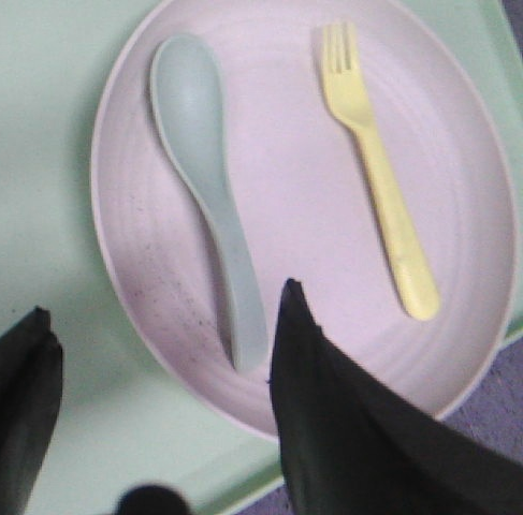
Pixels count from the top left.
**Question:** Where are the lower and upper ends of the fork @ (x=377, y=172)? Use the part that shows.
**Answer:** (x=430, y=318) and (x=325, y=26)

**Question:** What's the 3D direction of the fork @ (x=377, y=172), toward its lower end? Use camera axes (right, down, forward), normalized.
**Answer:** (0.32, 0.95, 0.03)

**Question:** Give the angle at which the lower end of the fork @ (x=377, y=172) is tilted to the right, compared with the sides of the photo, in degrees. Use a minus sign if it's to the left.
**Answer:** 20

